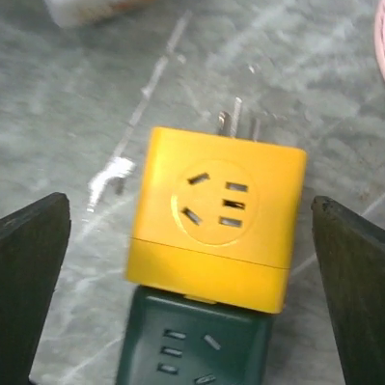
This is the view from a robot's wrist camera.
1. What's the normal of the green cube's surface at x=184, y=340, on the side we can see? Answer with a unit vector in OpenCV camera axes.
(-0.21, -0.01, -0.98)
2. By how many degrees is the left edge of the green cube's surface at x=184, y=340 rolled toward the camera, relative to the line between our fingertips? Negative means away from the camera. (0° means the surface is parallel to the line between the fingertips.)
-10
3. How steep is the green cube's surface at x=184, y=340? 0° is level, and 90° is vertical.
5°.
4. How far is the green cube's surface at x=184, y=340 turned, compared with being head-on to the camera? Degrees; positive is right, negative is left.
-13
